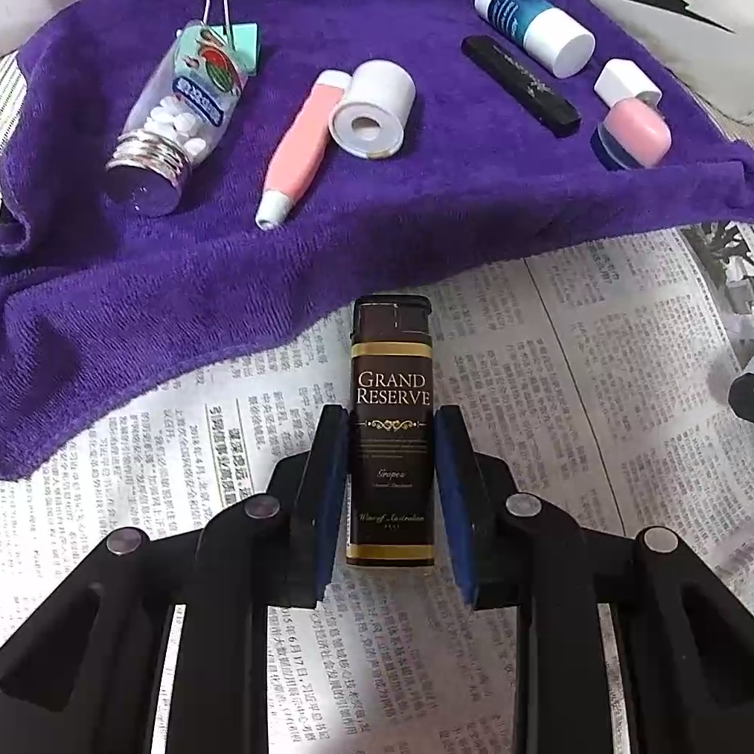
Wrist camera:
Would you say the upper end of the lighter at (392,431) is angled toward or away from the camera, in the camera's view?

away

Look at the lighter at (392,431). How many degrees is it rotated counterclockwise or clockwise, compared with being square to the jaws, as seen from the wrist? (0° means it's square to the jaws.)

1° counterclockwise

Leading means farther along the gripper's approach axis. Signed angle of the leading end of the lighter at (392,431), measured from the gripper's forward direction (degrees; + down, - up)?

-50

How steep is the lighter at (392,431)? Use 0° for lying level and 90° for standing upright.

1°

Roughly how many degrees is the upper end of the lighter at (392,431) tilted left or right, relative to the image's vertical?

1° left

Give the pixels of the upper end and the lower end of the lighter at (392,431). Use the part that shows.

(389,293) and (394,567)

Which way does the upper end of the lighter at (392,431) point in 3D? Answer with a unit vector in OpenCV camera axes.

x=-0.01, y=-0.97, z=0.26

